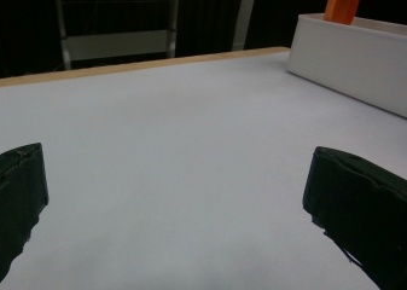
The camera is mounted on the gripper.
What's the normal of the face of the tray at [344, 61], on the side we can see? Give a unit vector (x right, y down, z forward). x=-0.81, y=0.28, z=-0.52
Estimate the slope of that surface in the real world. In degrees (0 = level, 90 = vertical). 86°
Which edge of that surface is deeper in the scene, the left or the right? left
